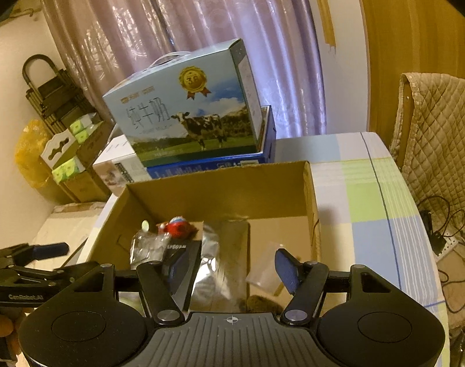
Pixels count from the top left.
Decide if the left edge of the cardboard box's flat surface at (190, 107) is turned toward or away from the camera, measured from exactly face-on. away
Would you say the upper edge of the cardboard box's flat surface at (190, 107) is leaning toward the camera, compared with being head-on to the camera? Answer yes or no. yes
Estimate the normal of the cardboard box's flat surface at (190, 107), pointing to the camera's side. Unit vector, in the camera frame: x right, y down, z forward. (-0.18, 0.70, -0.69)
